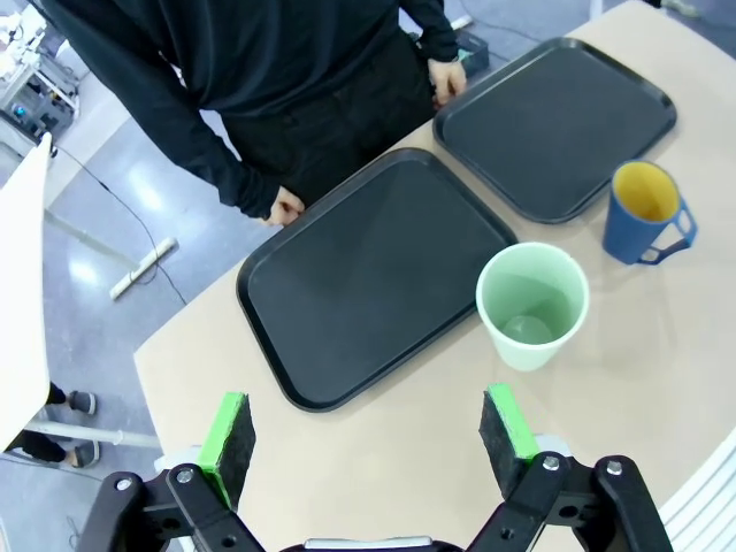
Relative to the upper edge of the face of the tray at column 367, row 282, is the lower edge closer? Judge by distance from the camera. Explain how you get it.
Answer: Normal (right, down, forward): [-0.30, -0.39, -0.87]
Result: yes
